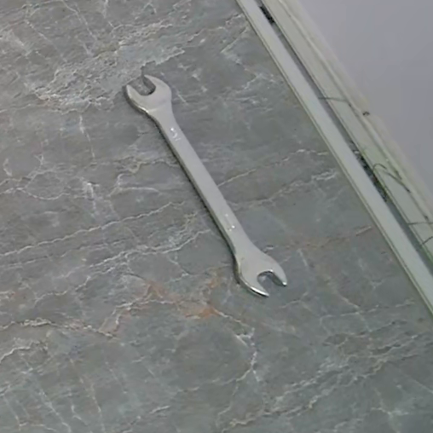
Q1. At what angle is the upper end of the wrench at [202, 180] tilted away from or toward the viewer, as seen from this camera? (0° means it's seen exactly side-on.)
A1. Away by 18°.

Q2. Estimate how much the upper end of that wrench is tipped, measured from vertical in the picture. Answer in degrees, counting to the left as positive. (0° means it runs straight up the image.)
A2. 31

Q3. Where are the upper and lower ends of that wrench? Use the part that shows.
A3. [140, 77] and [271, 294]

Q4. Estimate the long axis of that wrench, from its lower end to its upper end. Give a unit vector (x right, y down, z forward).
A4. (-0.43, -0.87, 0.25)

